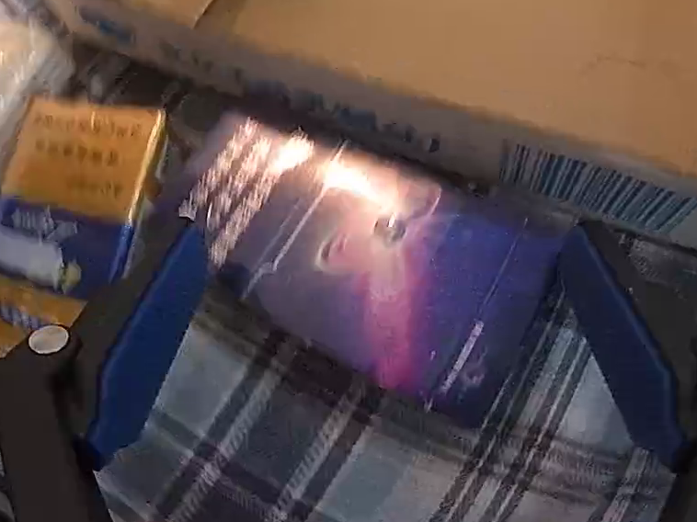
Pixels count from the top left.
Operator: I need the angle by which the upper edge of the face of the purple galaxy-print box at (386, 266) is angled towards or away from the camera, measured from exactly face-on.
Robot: away by 15°
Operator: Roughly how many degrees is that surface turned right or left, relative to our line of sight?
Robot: left by 7°
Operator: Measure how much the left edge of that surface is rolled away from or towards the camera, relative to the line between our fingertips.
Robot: away by 8°
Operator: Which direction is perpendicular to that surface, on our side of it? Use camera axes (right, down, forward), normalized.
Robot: [-0.18, -0.27, -0.95]
